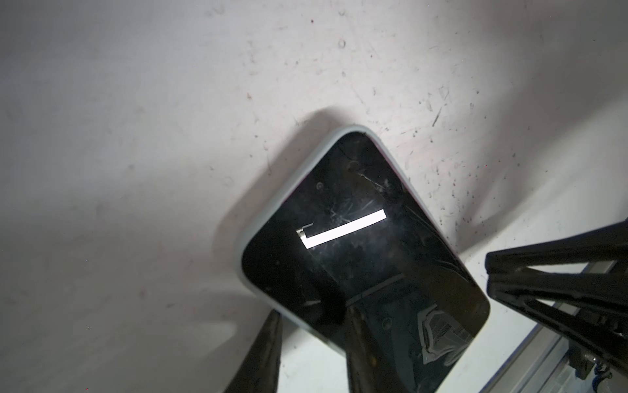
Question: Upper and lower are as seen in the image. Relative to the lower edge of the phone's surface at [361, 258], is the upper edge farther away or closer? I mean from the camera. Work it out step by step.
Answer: Normal (right, down, forward): x=0.33, y=0.13, z=-0.93
Result: Closer.

